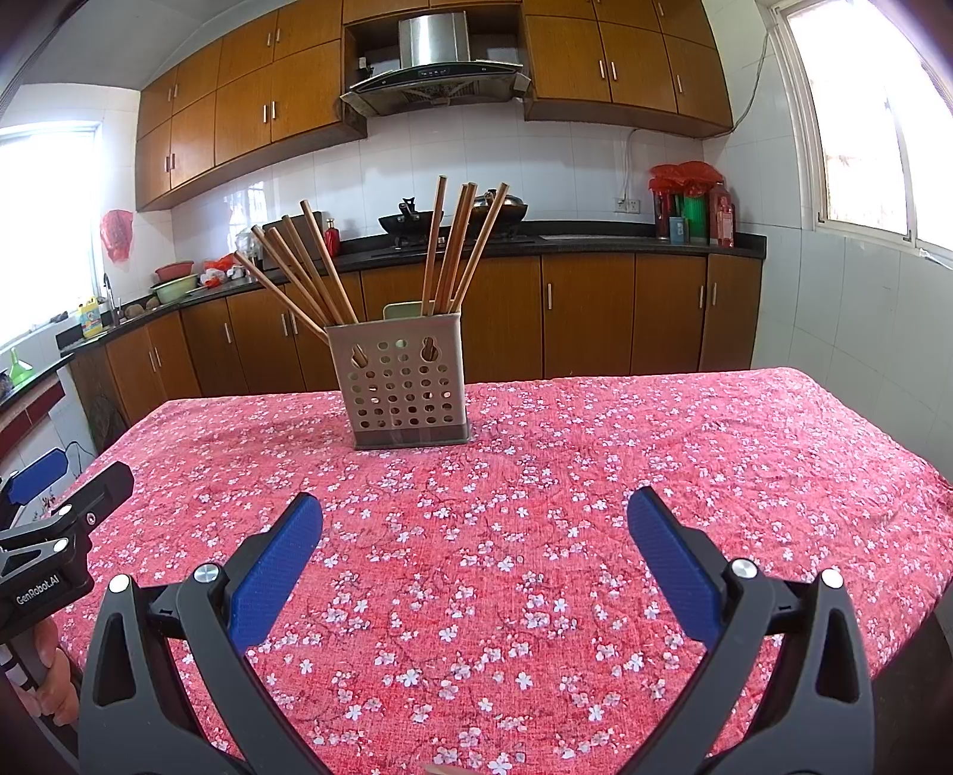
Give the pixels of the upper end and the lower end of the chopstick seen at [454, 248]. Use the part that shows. [471, 182] and [438, 314]
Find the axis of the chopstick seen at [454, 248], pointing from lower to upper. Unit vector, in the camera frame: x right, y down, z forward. [0.25, -0.70, -0.67]
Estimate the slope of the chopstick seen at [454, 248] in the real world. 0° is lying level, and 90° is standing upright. 64 degrees.
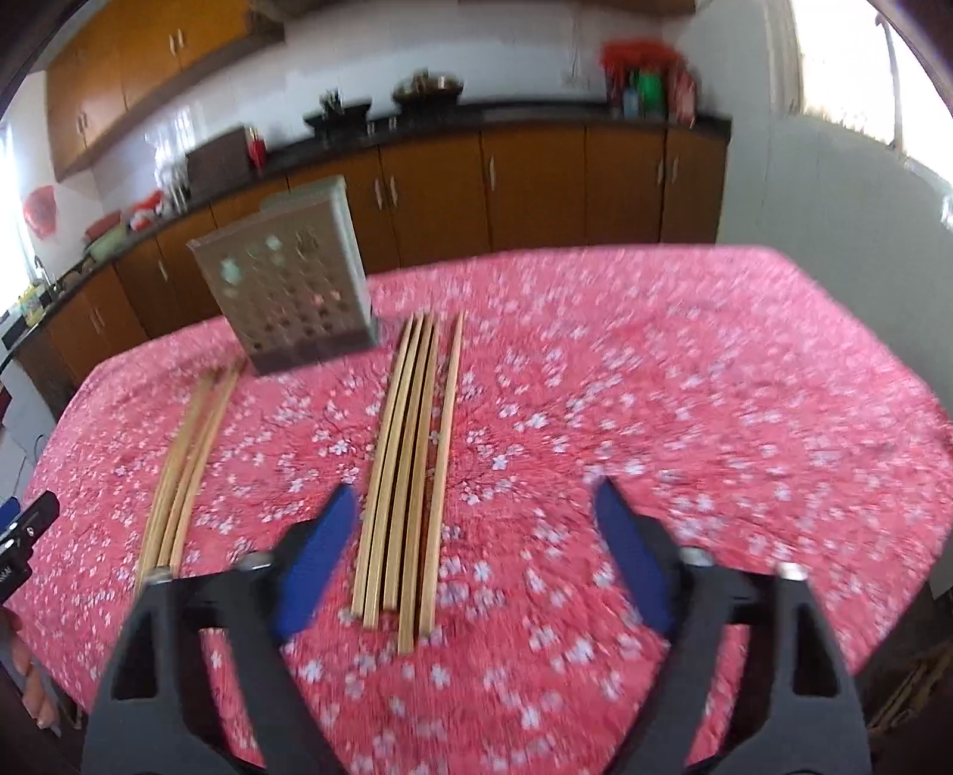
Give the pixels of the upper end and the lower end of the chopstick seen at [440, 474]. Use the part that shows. [460, 311] and [424, 635]
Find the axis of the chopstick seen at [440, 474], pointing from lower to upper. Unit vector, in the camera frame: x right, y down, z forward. [0.04, -0.69, 0.73]
